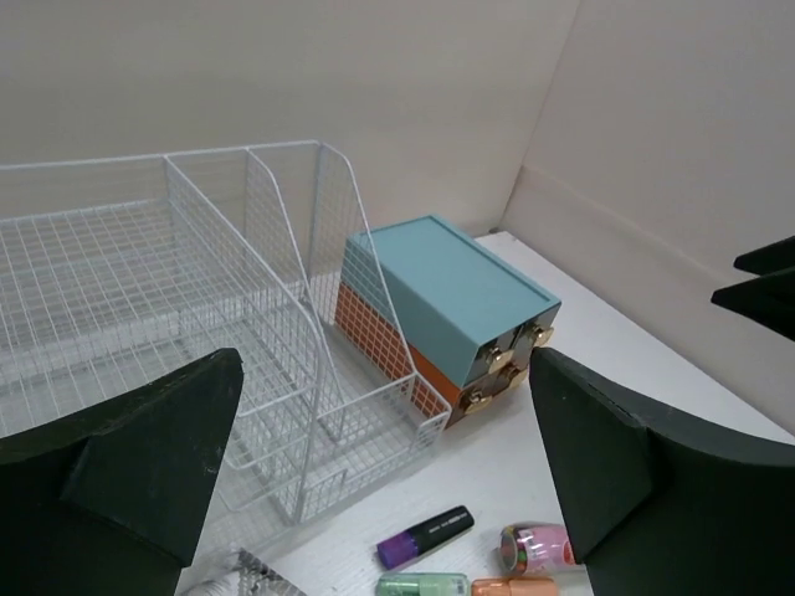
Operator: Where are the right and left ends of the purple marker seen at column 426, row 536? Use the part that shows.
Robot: column 470, row 514 and column 380, row 558
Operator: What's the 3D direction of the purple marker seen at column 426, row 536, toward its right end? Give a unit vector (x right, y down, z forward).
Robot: (0.84, -0.15, 0.52)
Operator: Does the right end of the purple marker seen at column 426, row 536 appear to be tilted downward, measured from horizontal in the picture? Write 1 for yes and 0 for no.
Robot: 0
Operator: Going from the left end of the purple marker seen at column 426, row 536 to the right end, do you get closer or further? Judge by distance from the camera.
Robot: further
